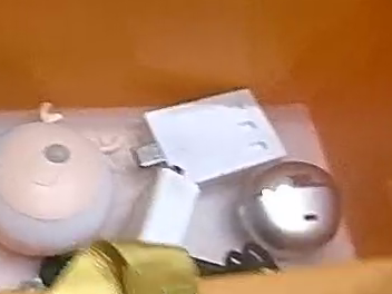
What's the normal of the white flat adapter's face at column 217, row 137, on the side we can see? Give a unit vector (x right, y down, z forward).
(0.34, -0.53, -0.78)
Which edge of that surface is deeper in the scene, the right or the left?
Right.
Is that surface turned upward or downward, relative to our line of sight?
Up.
